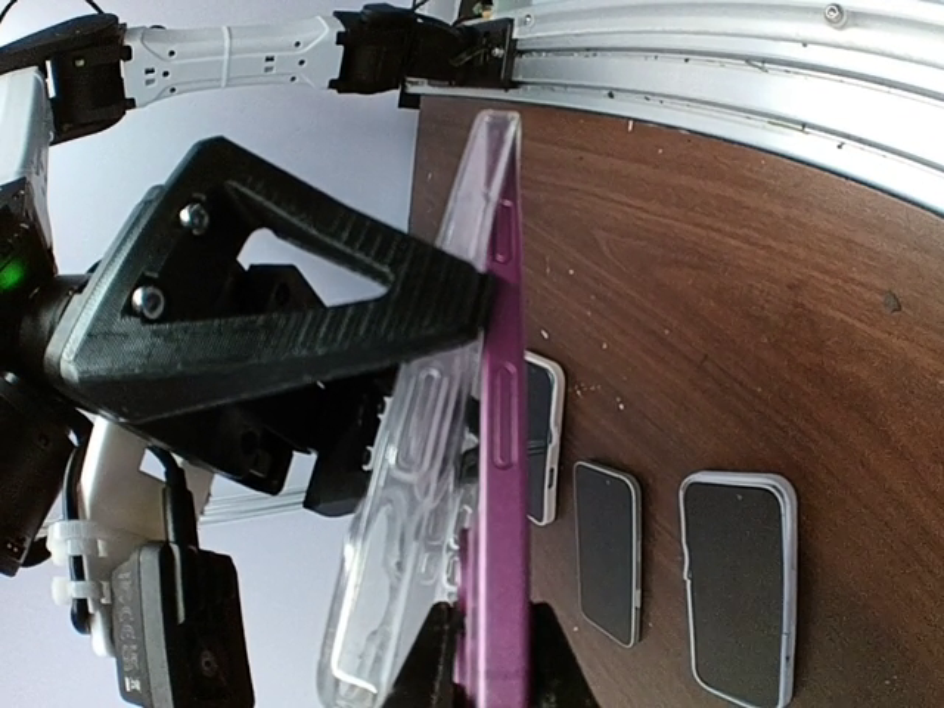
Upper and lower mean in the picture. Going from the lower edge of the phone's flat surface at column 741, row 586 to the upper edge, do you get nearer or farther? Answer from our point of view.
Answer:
Nearer.
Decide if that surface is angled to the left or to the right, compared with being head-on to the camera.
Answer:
To the left.
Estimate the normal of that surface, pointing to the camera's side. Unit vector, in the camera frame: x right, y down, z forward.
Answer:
[-0.90, 0.12, -0.42]
